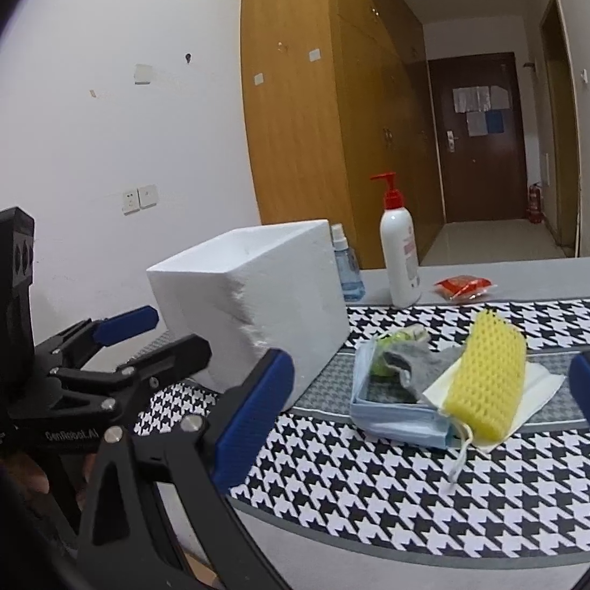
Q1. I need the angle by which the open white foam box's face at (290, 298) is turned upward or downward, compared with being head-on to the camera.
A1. 3° downward

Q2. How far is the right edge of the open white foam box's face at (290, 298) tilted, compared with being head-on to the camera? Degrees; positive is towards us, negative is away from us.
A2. -50

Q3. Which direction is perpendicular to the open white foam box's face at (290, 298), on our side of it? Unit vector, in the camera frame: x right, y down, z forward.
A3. x=0.77, y=0.03, z=-0.63

